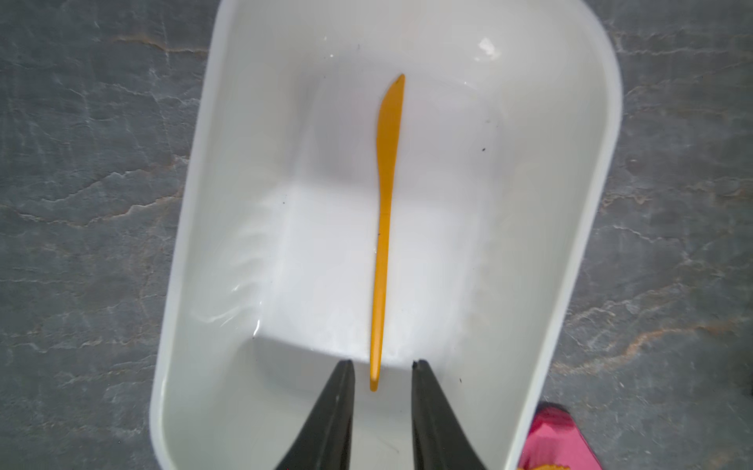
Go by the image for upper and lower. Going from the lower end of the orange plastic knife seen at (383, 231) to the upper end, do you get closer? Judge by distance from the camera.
Yes.
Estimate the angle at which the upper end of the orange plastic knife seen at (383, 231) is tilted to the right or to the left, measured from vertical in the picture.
Right by 3°.
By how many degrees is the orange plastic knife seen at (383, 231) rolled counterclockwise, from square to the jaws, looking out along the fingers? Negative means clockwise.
-4
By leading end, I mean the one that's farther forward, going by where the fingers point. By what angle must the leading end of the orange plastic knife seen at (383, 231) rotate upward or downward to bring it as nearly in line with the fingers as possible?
Turn it down by 69°.
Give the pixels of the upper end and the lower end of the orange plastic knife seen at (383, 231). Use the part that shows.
(392, 74) and (374, 391)
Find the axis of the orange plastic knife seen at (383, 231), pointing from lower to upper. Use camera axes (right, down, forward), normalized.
[0.06, -0.99, -0.12]
